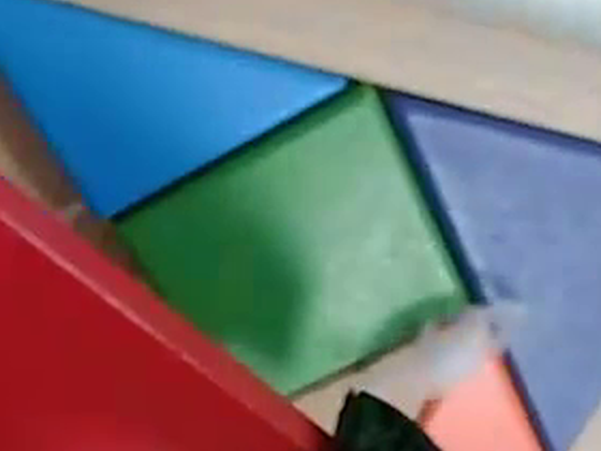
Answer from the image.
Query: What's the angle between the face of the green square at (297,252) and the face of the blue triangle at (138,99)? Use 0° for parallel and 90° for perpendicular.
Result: 2°
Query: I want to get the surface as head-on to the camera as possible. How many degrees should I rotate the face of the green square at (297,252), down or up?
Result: turn it 26° up
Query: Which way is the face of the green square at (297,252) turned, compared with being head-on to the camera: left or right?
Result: right
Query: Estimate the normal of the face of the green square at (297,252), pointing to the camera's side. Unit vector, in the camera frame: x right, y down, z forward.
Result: x=0.22, y=0.40, z=-0.89
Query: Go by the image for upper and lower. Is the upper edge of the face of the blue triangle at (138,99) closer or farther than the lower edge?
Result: closer
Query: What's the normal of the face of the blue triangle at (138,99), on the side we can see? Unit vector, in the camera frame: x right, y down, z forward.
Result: x=0.22, y=0.37, z=-0.90
